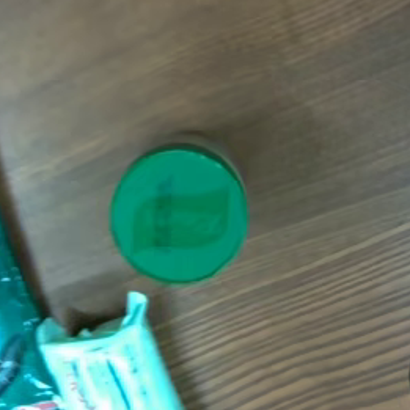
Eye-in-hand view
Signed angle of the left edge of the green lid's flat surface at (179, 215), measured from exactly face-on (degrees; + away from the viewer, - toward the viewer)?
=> 4
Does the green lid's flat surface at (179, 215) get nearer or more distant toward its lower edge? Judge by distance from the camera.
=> More distant.
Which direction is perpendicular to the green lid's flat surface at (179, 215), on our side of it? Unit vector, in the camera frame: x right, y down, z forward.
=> x=-0.02, y=0.21, z=-0.98
